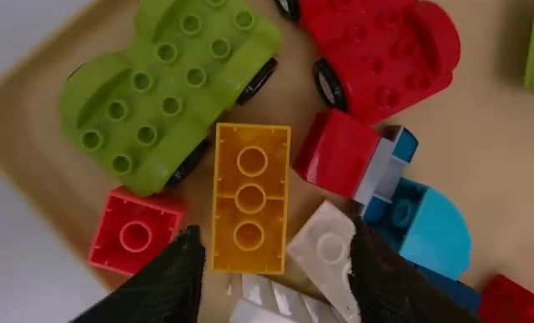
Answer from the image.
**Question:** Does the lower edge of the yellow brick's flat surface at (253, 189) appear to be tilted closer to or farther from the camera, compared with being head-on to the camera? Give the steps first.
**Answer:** Normal (right, down, forward): [-0.02, 0.08, -1.00]
Result: farther

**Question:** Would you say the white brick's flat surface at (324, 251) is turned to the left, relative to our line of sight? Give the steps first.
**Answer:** Normal (right, down, forward): [-0.39, -0.24, -0.89]
Result: yes

